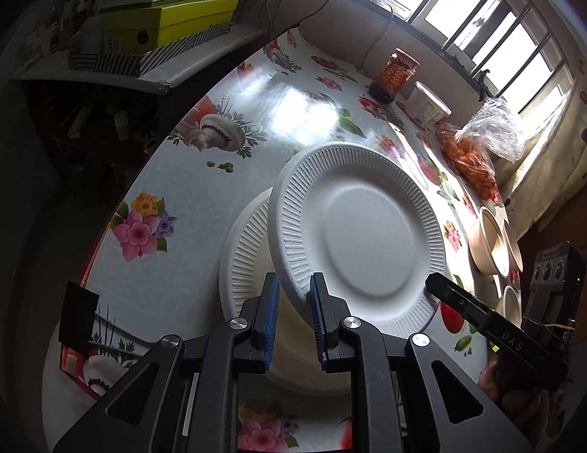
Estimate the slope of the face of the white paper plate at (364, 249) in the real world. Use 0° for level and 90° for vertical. 6 deg
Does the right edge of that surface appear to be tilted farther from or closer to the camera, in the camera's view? farther
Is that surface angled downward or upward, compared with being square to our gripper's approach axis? up
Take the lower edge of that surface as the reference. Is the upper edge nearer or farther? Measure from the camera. farther
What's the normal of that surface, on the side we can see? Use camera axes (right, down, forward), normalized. [0.35, -0.34, -0.87]
